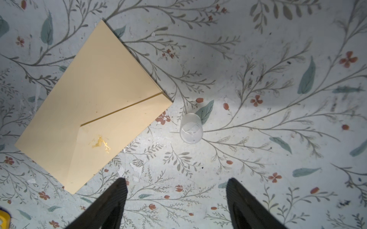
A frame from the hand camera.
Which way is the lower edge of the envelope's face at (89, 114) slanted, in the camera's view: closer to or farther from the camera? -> Farther from the camera
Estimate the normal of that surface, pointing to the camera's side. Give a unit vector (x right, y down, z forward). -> x=-0.05, y=0.30, z=-0.95
